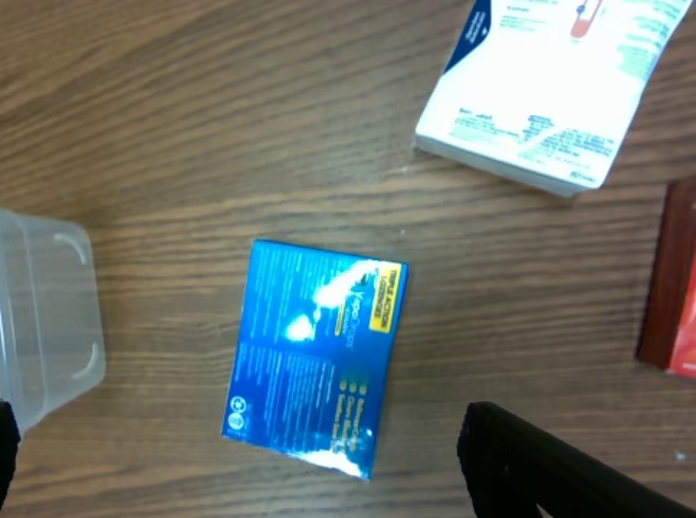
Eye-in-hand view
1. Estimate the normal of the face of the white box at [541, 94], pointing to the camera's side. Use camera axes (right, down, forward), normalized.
[-0.18, 0.00, -0.98]
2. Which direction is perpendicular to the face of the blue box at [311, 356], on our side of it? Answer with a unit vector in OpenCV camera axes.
[-0.11, 0.01, -0.99]
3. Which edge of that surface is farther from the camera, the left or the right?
Left.
